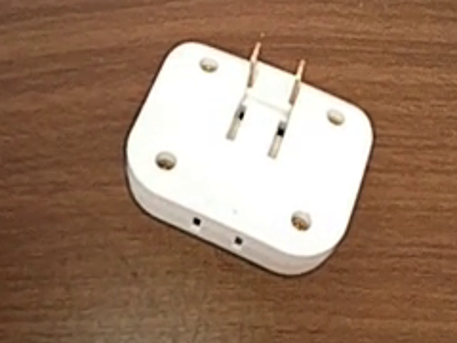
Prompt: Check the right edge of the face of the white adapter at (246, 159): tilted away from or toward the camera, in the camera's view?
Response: away

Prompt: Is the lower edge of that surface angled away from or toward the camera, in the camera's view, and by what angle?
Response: toward by 29°

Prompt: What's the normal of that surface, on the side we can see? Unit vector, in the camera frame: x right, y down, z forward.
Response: x=0.12, y=-0.46, z=-0.88

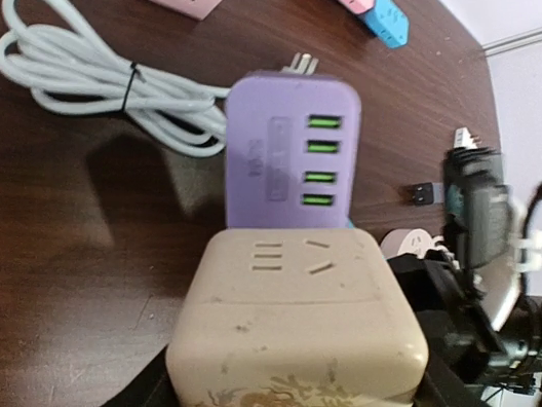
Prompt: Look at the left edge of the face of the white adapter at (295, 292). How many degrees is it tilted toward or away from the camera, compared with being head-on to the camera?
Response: toward by 2°

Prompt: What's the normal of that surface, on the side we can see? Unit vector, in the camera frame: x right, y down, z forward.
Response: x=0.00, y=-0.95, z=-0.32

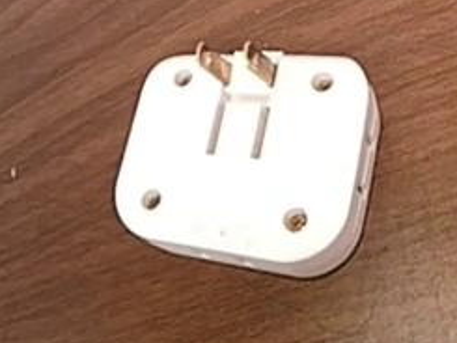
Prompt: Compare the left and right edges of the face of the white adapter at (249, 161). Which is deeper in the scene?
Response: left

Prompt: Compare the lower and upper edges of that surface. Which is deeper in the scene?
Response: upper

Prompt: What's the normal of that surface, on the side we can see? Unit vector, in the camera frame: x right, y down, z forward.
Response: x=-0.38, y=-0.36, z=-0.85

